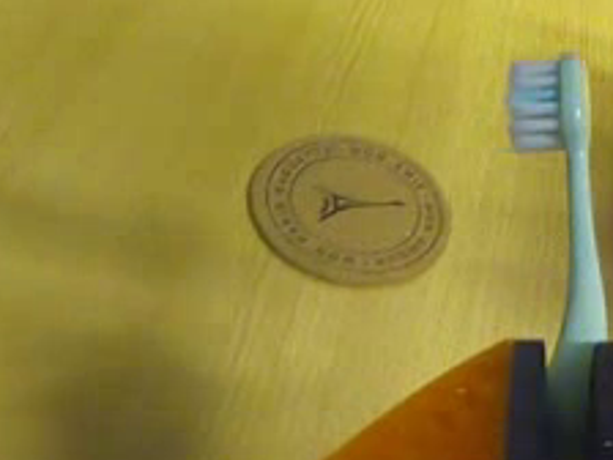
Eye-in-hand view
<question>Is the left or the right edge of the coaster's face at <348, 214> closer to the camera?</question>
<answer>Left</answer>
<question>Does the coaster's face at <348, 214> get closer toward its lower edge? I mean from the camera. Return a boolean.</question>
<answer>True</answer>
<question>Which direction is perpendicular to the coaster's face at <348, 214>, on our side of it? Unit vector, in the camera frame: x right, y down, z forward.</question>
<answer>[0.13, -0.57, -0.81]</answer>
